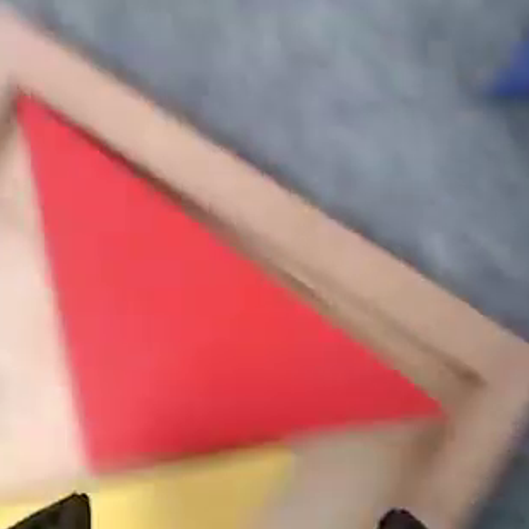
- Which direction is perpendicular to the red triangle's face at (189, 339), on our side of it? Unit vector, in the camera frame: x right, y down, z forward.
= x=0.10, y=-0.08, z=-0.99
